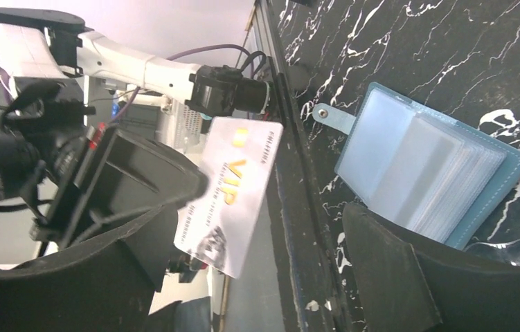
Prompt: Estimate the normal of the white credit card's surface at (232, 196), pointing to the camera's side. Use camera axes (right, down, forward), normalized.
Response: [-0.56, -0.24, -0.80]

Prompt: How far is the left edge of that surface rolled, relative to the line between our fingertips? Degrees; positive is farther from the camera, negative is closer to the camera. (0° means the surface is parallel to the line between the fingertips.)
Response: 34

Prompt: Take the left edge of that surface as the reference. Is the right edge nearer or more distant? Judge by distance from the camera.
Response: nearer

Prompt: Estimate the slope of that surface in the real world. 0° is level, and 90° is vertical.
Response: 35 degrees

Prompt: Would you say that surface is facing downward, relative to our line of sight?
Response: no

